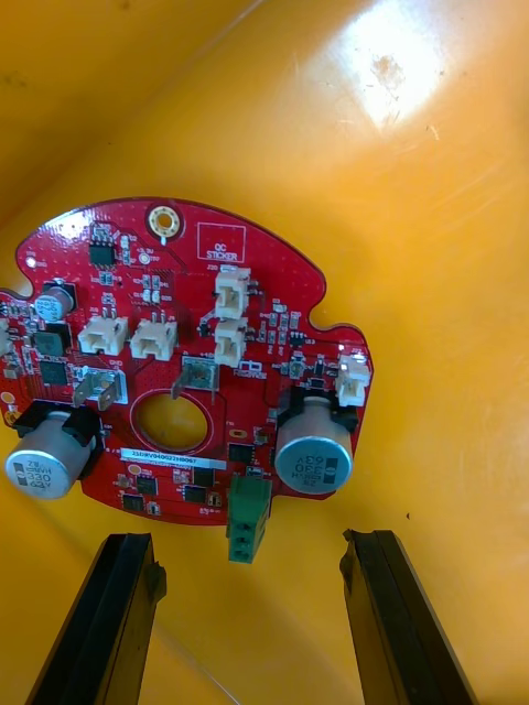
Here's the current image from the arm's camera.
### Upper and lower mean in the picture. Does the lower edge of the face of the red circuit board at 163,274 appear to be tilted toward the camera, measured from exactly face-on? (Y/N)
N

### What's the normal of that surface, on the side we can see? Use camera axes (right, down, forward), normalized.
(-0.04, 0.47, -0.88)

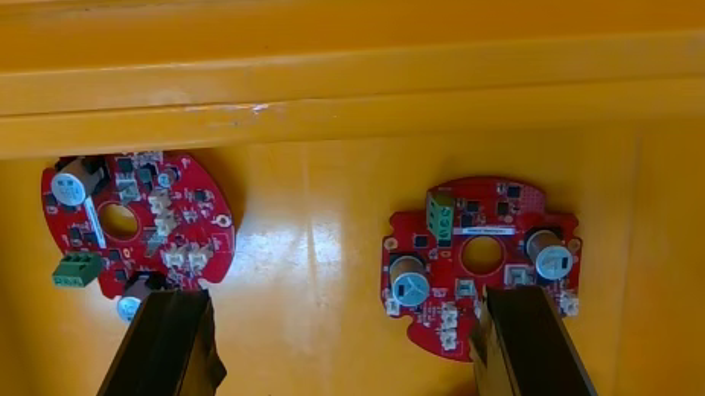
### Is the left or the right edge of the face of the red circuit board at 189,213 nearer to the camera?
Right

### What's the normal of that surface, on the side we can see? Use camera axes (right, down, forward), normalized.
(-0.16, 0.56, -0.81)

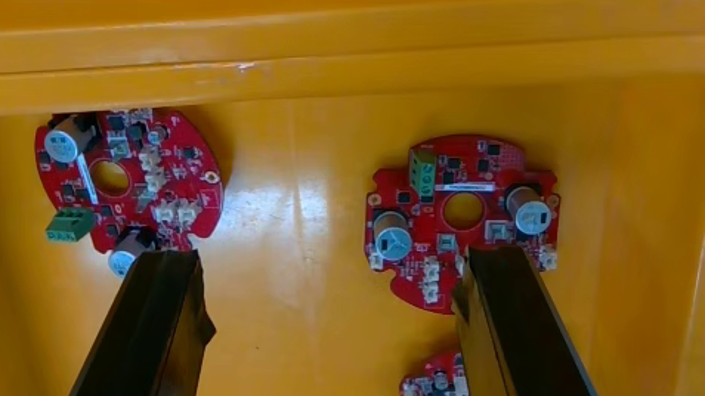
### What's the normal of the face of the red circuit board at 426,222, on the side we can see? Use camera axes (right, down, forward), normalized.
(0.04, 0.46, -0.89)

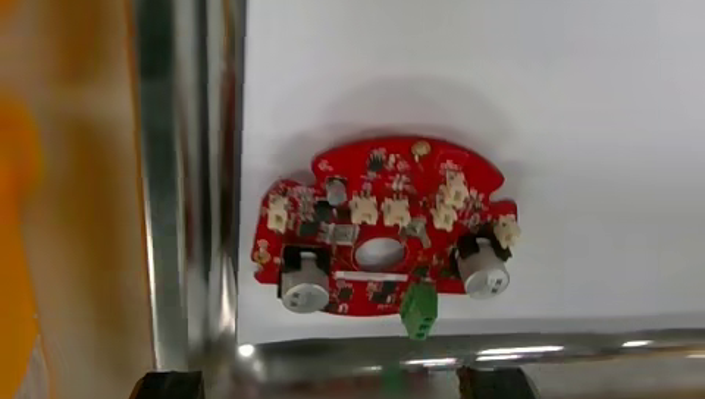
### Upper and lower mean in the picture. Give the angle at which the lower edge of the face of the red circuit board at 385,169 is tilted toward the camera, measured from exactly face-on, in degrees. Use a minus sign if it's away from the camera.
-42

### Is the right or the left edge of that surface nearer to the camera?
Left

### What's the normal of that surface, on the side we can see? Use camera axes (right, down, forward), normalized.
(0.12, 0.69, -0.71)

